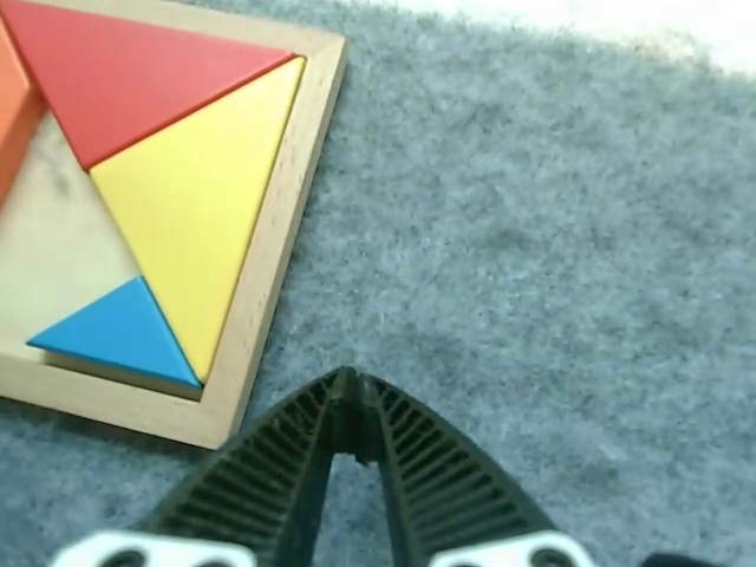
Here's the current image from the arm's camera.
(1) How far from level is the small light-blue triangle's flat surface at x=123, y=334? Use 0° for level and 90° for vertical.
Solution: 1°
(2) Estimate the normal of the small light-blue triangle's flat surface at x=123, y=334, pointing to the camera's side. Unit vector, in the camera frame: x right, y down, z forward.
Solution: x=-0.02, y=-0.20, z=-0.98
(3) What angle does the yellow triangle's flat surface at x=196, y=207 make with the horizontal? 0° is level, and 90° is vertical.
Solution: 1°
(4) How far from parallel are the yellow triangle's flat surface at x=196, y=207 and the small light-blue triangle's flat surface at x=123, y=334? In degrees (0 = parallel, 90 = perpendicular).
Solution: 1°
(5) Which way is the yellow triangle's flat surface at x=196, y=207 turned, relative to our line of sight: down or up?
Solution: up
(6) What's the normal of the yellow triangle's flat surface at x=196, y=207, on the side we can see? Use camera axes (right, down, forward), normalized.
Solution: x=-0.01, y=-0.21, z=-0.98
